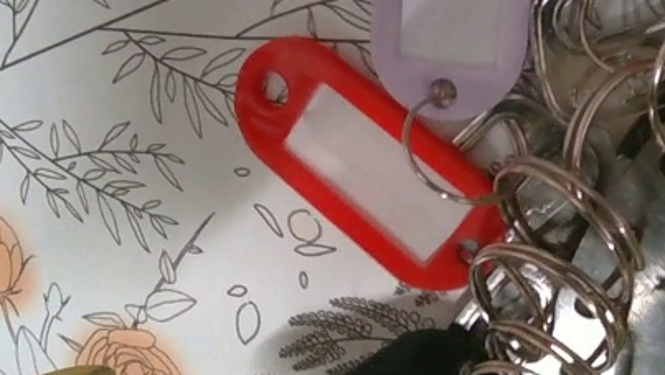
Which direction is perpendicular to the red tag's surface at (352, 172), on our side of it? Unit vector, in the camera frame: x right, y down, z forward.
[-0.39, 0.29, -0.87]

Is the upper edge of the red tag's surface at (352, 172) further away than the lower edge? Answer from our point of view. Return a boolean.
False

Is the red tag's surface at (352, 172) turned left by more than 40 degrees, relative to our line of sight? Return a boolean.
False

